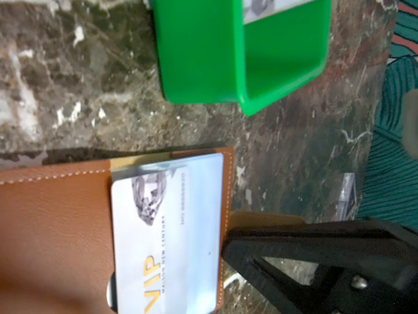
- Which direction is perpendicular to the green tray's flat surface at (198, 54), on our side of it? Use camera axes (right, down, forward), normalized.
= (-0.68, 0.30, -0.66)
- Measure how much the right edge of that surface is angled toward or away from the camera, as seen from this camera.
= 45° toward
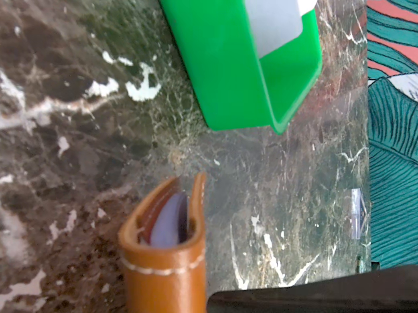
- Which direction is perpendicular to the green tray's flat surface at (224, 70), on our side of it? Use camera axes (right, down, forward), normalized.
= (-0.60, 0.52, -0.61)
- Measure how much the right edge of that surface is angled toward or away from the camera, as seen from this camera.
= 37° toward
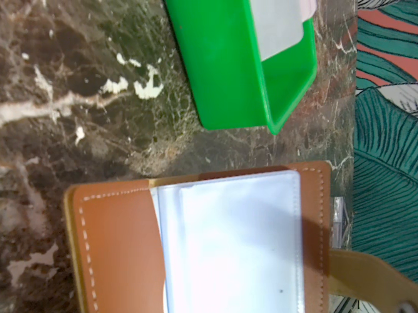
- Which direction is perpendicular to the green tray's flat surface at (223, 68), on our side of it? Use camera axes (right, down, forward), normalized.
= (-0.58, 0.47, -0.66)
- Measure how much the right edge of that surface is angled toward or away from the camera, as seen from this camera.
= 35° toward
